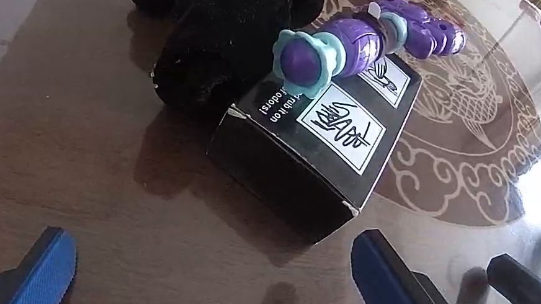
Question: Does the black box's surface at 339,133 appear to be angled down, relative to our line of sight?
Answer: No

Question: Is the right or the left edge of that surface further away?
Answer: Right

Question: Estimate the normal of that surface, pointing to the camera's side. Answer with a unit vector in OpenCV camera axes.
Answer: (0.39, -0.51, -0.76)

